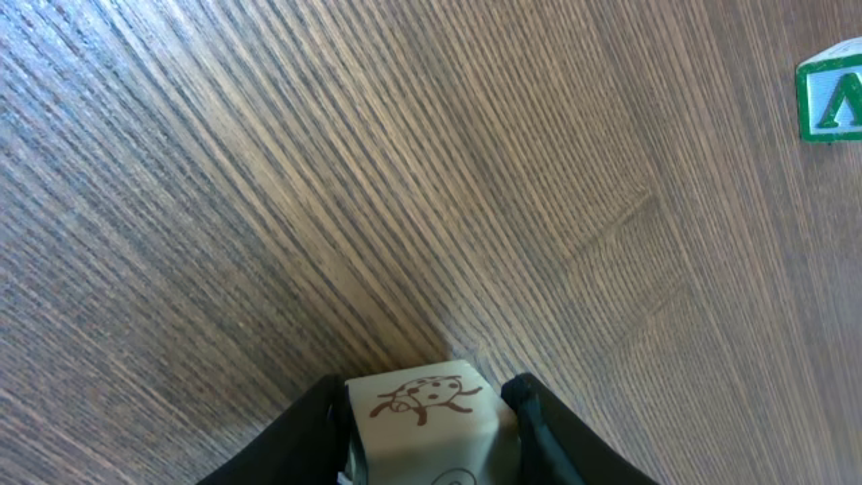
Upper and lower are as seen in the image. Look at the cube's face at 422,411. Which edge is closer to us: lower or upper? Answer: The lower edge
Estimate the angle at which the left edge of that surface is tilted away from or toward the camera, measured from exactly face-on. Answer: 2° away from the camera
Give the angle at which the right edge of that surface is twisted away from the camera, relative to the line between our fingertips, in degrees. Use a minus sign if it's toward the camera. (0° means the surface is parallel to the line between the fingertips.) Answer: -1
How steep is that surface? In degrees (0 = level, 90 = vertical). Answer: 87°
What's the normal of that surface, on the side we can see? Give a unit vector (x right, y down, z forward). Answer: x=-0.01, y=-0.97, z=-0.22
